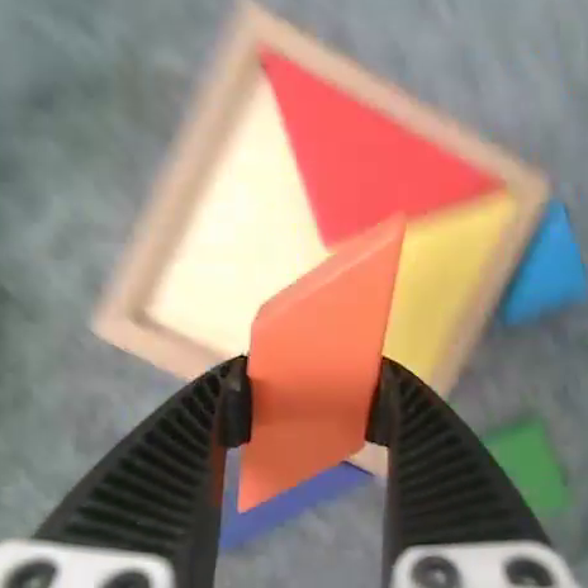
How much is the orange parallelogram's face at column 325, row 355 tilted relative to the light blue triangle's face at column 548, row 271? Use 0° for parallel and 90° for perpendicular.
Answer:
18 degrees
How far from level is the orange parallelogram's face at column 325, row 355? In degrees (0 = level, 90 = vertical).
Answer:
17 degrees
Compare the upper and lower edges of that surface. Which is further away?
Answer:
lower
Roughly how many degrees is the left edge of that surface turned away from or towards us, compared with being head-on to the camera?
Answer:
towards by 4 degrees
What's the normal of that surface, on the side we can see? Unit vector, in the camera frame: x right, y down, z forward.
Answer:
[0.01, 0.40, -0.92]
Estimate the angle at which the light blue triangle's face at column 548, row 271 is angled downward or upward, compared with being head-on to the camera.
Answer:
down by 4 degrees
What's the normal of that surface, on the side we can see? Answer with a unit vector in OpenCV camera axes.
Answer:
[0.02, 0.10, -1.00]
